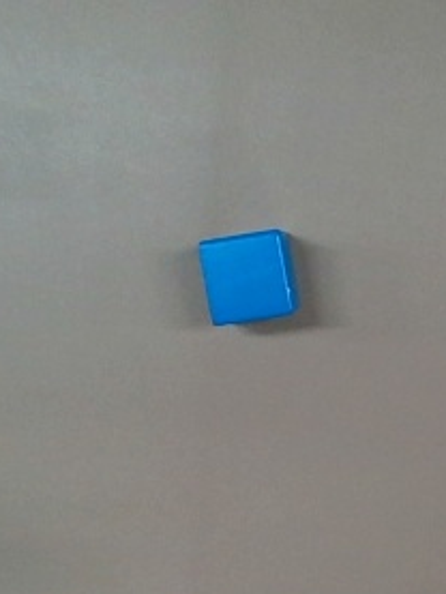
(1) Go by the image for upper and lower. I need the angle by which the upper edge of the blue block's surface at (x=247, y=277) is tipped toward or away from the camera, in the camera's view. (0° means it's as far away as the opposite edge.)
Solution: 2° toward
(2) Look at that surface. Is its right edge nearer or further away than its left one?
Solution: nearer
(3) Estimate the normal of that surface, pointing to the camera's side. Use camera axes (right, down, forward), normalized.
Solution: x=-0.21, y=0.06, z=-0.98
